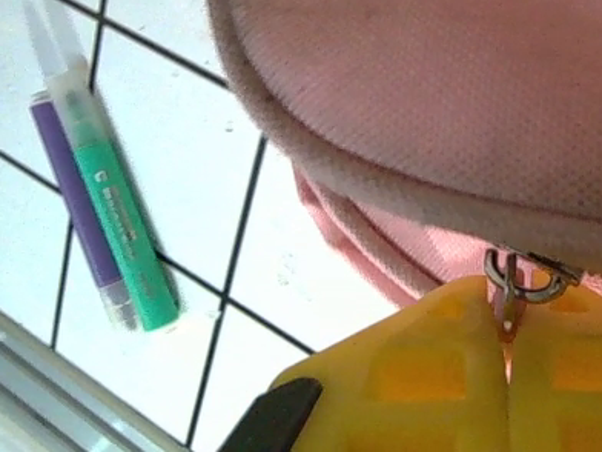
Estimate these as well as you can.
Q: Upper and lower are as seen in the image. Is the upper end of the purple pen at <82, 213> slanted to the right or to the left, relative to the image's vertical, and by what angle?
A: Left by 21°
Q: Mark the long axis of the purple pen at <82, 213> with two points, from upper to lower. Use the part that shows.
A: <36, 94> and <128, 331>
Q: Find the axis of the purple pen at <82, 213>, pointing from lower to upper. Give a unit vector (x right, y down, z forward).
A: x=-0.33, y=-0.91, z=-0.24
